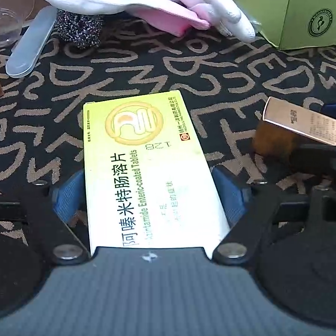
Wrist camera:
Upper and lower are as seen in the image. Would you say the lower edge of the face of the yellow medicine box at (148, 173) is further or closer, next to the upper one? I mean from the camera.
Closer

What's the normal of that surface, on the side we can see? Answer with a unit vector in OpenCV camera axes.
(0.04, -0.54, -0.84)

